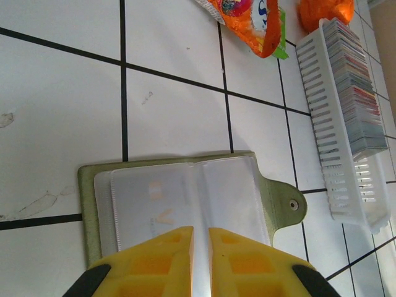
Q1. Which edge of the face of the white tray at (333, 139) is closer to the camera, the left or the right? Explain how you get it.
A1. Normal (right, down, forward): (-0.92, 0.06, -0.40)
Result: right

